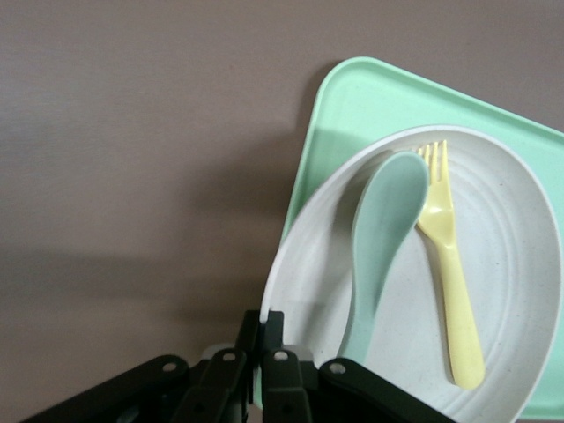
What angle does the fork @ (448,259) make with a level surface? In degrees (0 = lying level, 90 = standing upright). 1°
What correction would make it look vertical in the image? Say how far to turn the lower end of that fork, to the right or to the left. turn it left by 10°
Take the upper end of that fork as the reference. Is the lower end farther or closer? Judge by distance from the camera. farther
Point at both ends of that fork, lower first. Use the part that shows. (471,389) and (427,143)
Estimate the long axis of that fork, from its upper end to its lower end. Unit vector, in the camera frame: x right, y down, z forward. (0.28, 0.94, 0.21)
